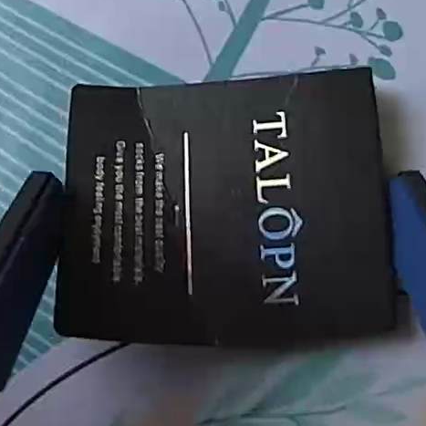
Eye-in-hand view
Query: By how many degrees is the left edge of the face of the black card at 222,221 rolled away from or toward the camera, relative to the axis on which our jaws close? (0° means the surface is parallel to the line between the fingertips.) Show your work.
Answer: Normal (right, down, forward): (-0.07, -0.11, -0.99)
Line between the fingertips: (1.00, 0.01, -0.02)
Result: 3° away from the camera
